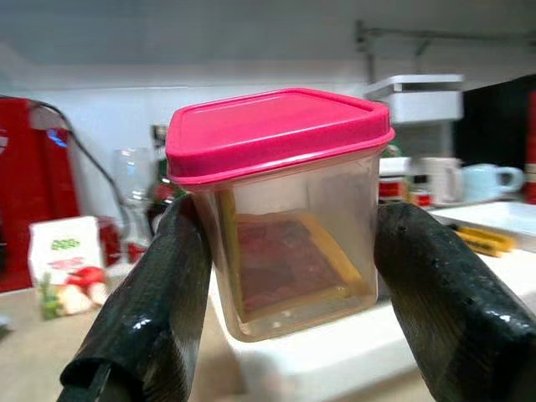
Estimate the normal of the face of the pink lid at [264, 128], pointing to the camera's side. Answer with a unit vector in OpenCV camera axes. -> x=-0.13, y=-0.90, z=-0.41
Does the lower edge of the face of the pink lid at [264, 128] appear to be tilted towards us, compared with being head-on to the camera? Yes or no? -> yes
